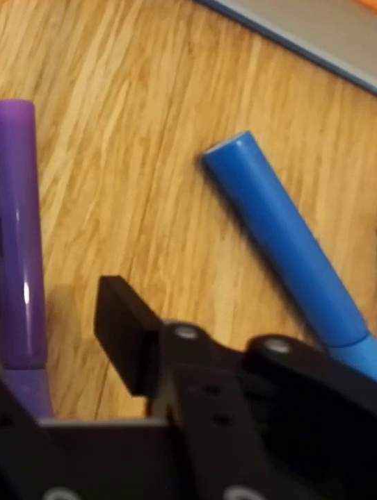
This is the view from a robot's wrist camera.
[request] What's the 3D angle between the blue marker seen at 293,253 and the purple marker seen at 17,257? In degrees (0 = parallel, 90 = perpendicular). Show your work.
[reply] Ends: lower 371,382; upper 225,141
Axis, upper to lower (right, down, forward): [0.47, 0.85, 0.26]
Other ends: upper 11,99; lower 23,417
Other axis, lower to upper: [-0.05, -1.00, 0.04]
Result: 31 degrees
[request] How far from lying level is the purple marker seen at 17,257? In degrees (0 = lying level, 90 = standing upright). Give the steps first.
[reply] Ends: lower 23,417; upper 11,99
Axis, upper to lower (right, down, forward): [0.05, 1.00, -0.04]
Up: [0.62, -0.12, -0.77]
Result: 3 degrees
